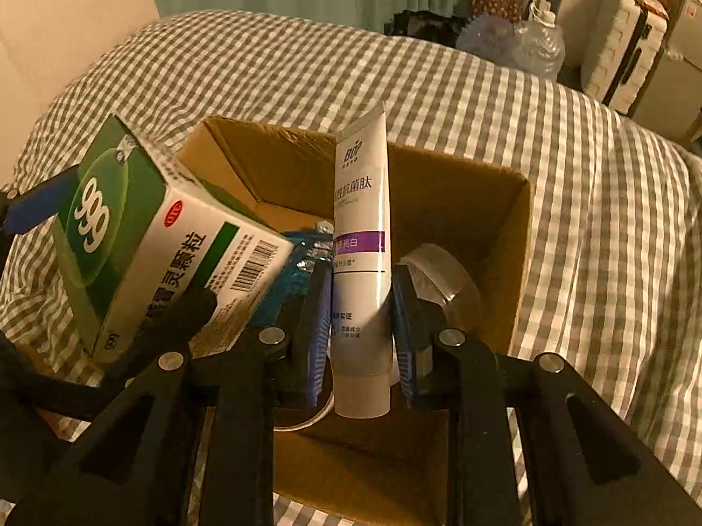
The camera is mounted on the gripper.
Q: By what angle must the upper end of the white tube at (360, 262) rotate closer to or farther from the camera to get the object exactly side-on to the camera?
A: turn it closer to the camera by 6°
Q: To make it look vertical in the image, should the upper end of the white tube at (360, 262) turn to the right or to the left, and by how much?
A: turn it to the left by 1°
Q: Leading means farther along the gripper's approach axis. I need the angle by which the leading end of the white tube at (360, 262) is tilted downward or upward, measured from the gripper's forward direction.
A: upward by 57°
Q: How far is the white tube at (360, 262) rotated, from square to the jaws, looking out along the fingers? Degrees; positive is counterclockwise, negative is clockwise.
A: -1
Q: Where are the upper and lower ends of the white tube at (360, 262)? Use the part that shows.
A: (363, 104) and (357, 419)
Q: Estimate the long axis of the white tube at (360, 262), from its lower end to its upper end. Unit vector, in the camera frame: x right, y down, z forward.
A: (0.03, -1.00, 0.08)
